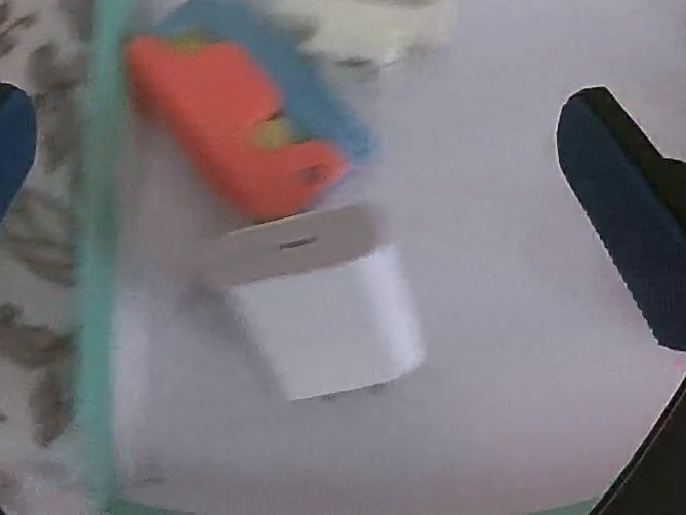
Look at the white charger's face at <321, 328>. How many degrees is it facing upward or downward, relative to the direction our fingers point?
17° upward.
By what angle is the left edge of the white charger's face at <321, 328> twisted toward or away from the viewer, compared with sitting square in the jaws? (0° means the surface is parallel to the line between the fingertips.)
2° toward the viewer.
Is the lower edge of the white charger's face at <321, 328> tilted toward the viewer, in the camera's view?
No.
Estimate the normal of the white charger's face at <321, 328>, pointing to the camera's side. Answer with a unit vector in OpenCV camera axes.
x=0.11, y=0.50, z=-0.86
